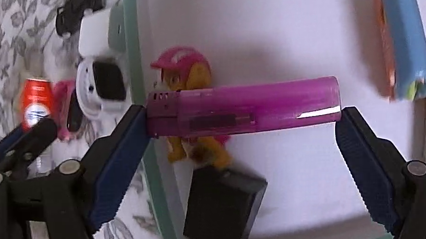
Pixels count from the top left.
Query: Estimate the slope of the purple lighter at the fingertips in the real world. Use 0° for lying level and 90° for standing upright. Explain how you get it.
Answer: Ends: right (340,100); left (146,115)
Axis, left to right (right, down, forward): (0.99, -0.06, -0.14)
Up: (-0.43, -0.02, -0.90)
Result: 17°.
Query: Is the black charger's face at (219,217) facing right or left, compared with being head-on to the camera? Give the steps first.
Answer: Normal (right, down, forward): (-0.47, 0.04, -0.88)
Result: Left.
